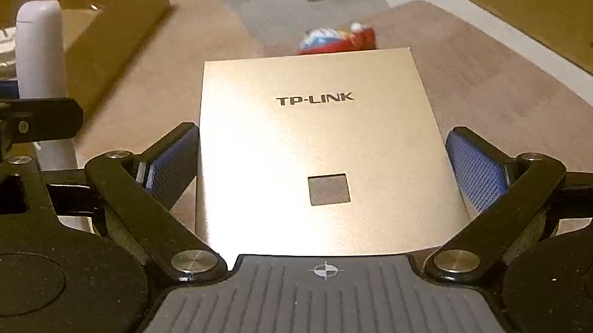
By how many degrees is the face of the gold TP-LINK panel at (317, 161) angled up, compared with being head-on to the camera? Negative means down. 33
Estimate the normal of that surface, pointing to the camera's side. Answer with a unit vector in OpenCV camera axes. (-0.03, -0.53, -0.85)
